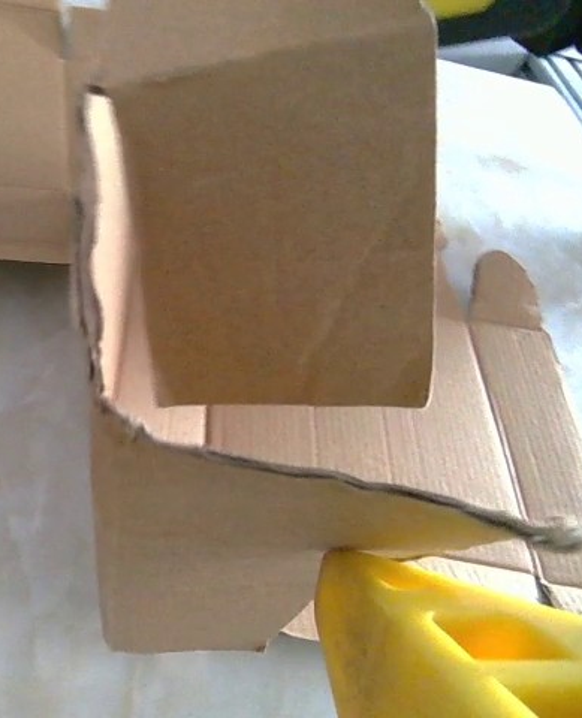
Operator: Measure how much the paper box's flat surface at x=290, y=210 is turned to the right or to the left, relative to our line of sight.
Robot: To the left by 1 degree
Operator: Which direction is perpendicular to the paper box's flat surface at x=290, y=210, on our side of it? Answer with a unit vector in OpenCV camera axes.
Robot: x=-0.02, y=0.34, z=-0.94
